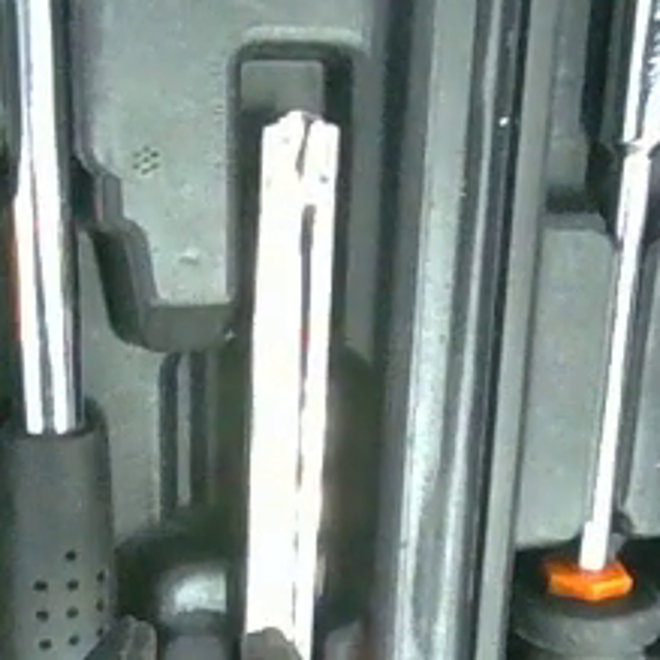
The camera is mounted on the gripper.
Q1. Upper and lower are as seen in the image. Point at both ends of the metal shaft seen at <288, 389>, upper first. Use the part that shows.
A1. <302, 112> and <275, 656>

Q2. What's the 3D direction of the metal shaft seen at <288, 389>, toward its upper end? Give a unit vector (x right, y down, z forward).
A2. x=0.05, y=-0.99, z=-0.09

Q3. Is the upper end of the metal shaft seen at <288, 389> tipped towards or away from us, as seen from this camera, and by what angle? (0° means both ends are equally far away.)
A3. towards by 9 deg

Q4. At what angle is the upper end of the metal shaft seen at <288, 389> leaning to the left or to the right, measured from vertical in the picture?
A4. right by 3 deg

